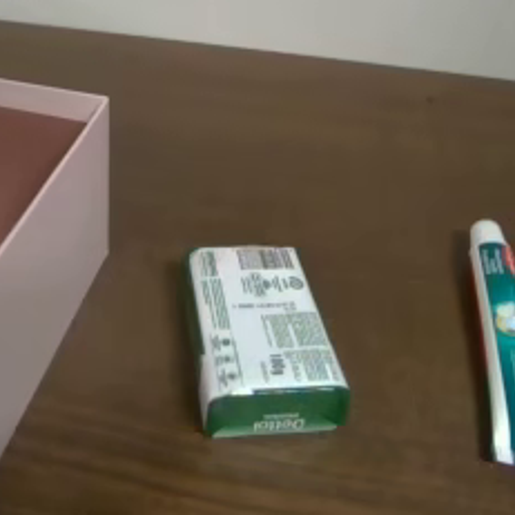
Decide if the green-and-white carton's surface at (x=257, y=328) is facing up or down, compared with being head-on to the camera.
up

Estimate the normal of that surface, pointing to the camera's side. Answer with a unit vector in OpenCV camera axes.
x=0.08, y=-0.76, z=-0.64

